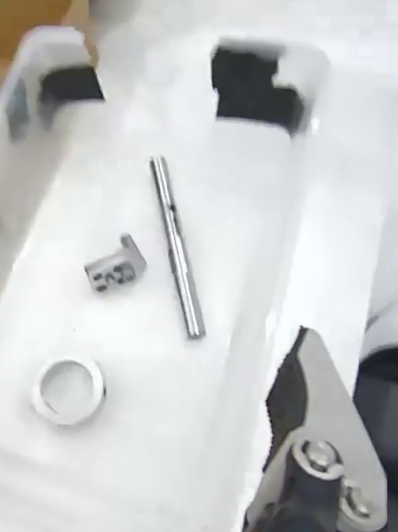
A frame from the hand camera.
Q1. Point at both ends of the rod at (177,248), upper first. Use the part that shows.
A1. (156,156) and (197,338)

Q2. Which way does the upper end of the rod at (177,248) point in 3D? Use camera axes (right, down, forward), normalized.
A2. x=-0.22, y=-0.88, z=0.43

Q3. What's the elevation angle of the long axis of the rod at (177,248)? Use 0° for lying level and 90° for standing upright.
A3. 0°

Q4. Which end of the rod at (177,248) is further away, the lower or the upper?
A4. Upper

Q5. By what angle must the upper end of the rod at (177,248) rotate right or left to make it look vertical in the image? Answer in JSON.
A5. {"turn": "right", "degrees": 13}

